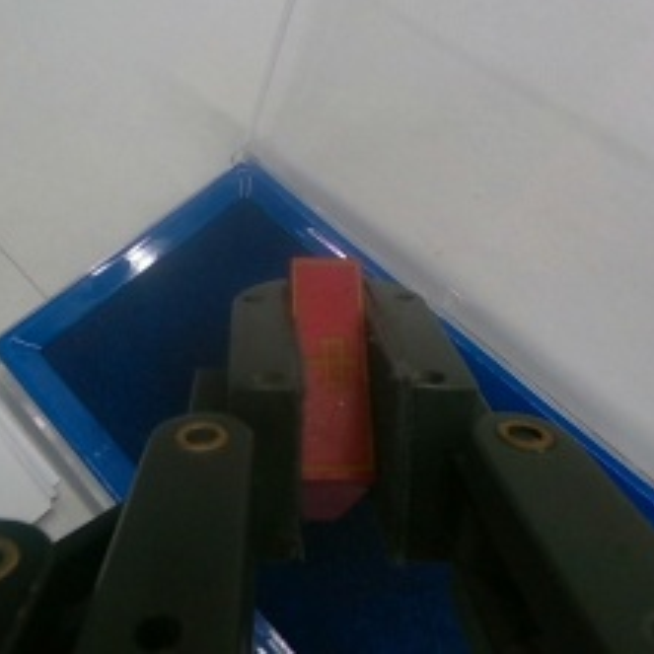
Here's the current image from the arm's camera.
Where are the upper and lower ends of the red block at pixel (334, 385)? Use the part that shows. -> (328, 258) and (339, 519)
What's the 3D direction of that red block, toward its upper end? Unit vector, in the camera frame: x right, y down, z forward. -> x=-0.03, y=-0.88, z=0.47
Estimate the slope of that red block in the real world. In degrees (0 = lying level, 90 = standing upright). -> 1°
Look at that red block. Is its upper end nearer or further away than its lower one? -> Further away
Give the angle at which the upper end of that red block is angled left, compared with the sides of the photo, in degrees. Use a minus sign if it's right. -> 2
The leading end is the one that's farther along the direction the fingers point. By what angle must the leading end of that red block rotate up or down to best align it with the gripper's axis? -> Turn it 41° down
